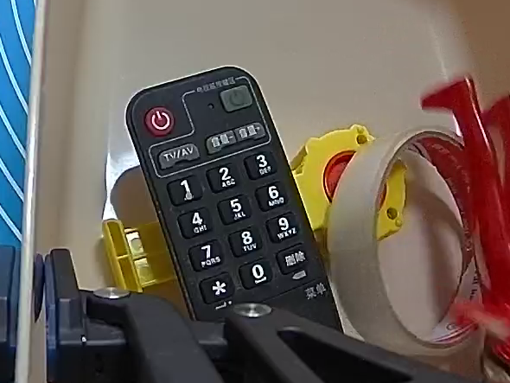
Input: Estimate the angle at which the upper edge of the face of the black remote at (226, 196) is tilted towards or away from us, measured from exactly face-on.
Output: 11 degrees away from us.
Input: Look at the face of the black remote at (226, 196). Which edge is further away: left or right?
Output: The right edge.
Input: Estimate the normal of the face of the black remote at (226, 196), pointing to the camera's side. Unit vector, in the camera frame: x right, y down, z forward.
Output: (0.32, -0.20, -0.93)
